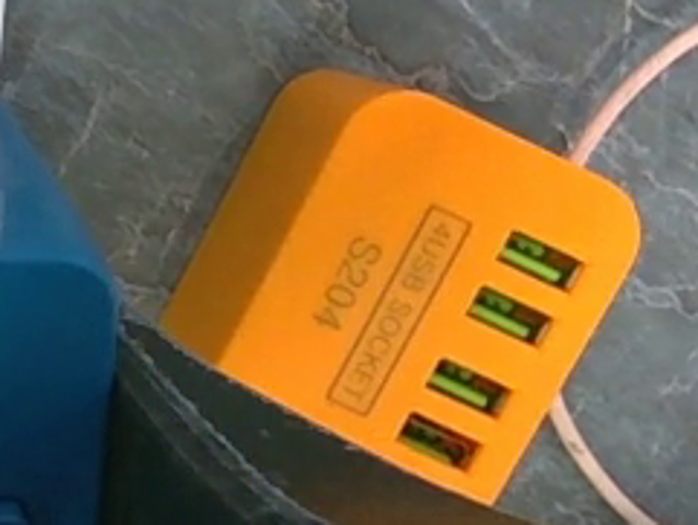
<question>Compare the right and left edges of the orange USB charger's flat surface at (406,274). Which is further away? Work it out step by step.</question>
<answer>Normal (right, down, forward): x=0.37, y=0.21, z=-0.90
Result: The right edge</answer>
